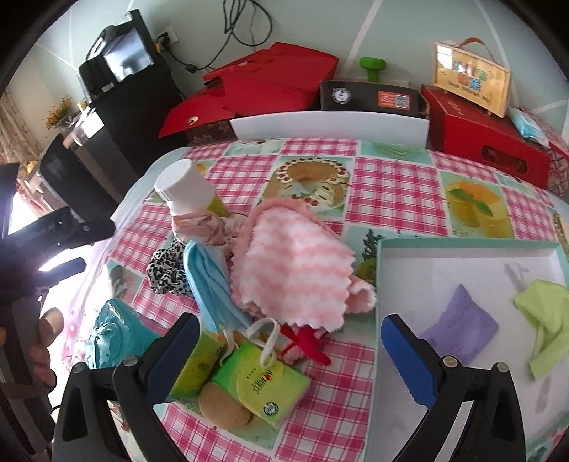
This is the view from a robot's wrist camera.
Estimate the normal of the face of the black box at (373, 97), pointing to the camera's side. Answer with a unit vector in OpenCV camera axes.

[-0.26, 0.56, -0.79]

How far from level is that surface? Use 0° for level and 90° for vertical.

70 degrees

